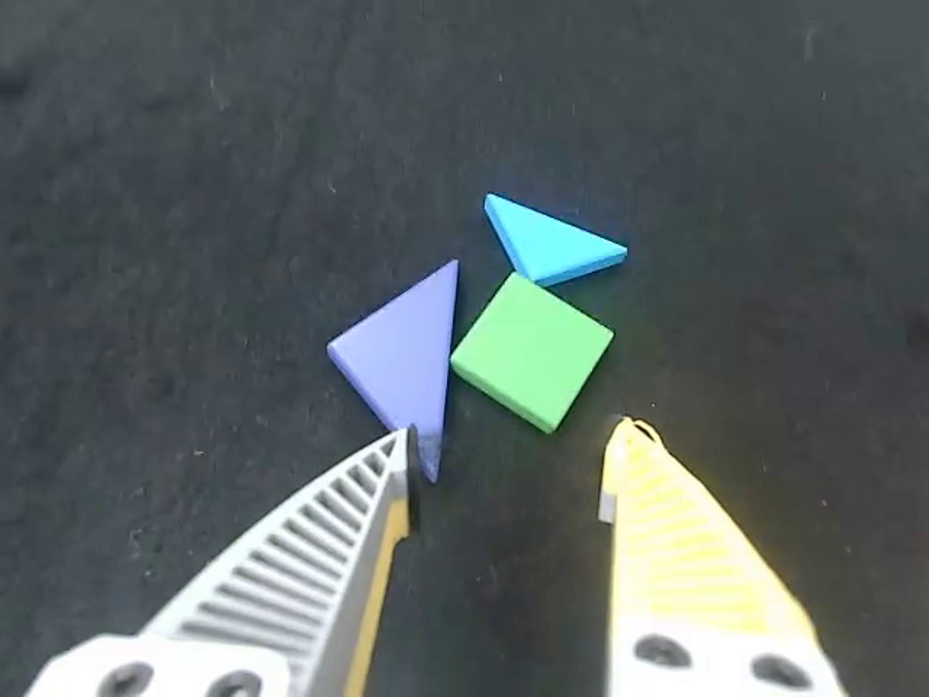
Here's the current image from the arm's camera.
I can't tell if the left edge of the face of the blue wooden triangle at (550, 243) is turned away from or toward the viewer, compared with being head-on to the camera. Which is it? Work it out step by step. Normal (right, down, forward): x=0.09, y=-0.38, z=-0.92
Result: toward
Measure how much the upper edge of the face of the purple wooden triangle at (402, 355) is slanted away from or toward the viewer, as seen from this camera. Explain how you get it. Normal (right, down, forward): x=0.11, y=-0.37, z=-0.92
Result: 21° away
